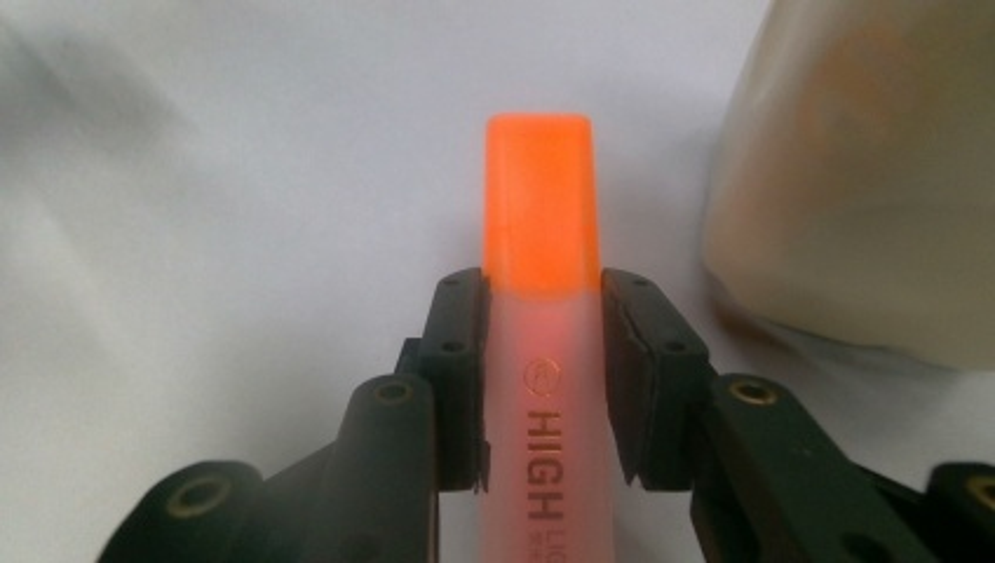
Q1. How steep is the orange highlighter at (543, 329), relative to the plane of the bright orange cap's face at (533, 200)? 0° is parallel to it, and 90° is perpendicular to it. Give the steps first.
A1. Ends: upper (531, 114); lower (555, 562)
Axis, lower to upper (right, down, forward): [-0.03, -0.96, 0.27]
Other normal: [-0.16, -0.28, -0.95]
Result: 1°

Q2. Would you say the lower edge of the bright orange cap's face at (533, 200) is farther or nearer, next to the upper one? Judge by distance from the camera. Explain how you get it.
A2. Normal (right, down, forward): [-0.16, -0.28, -0.95]
Result: Nearer

